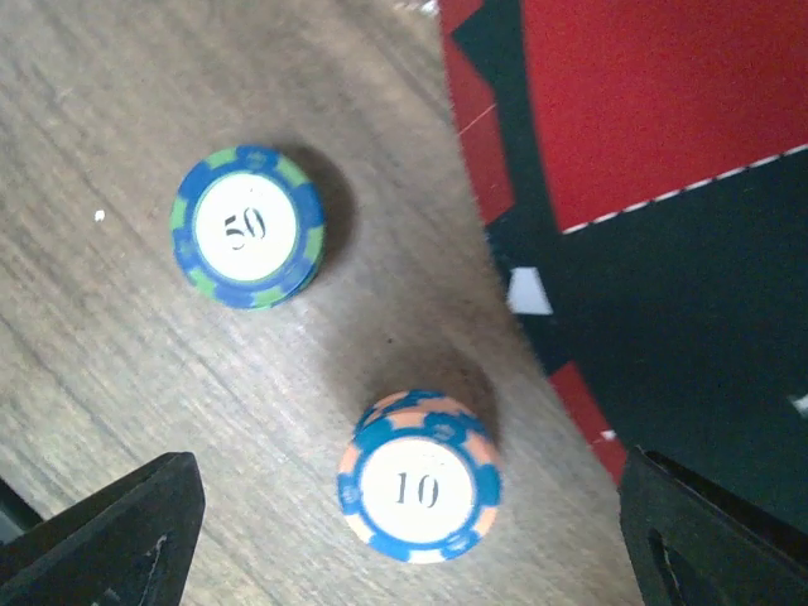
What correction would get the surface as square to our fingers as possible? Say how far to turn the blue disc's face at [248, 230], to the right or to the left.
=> turn it right by 6 deg
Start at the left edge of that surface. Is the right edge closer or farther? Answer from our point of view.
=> closer
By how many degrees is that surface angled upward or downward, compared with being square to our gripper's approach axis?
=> up by 17 deg
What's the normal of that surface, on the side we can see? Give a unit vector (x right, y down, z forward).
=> x=-0.12, y=0.13, z=-0.98
